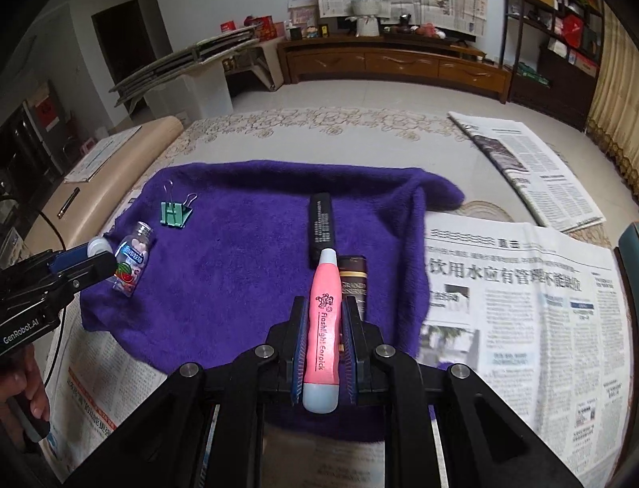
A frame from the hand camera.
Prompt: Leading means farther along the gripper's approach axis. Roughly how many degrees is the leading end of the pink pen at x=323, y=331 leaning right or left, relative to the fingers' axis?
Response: Right by 3 degrees

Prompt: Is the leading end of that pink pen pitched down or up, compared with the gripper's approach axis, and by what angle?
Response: Up by 36 degrees

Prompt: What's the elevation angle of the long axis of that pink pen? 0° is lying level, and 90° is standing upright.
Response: 2 degrees

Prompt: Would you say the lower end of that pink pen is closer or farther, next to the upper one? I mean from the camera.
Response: Closer

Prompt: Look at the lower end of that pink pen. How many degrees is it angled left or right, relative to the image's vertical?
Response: Left by 3 degrees

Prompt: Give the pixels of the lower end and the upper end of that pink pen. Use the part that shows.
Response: x=319, y=413 and x=328, y=248

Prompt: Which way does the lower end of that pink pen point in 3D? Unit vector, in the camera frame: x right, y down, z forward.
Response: (-0.06, 0.78, -0.62)

